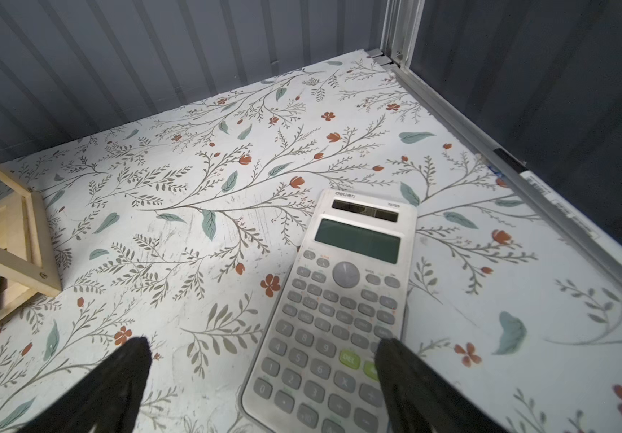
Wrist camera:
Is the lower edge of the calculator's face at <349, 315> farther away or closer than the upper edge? closer
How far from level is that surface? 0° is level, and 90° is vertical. 4 degrees
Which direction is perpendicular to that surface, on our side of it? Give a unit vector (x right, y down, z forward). x=0.02, y=-0.59, z=-0.81
